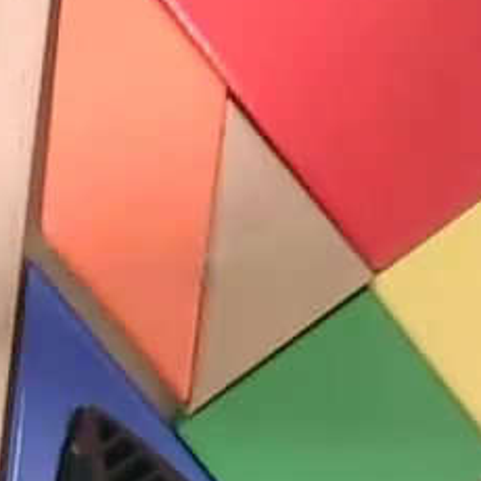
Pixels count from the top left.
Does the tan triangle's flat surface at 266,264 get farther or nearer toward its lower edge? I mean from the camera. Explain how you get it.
Normal (right, down, forward): x=0.18, y=0.12, z=-0.98
Result: Farther.
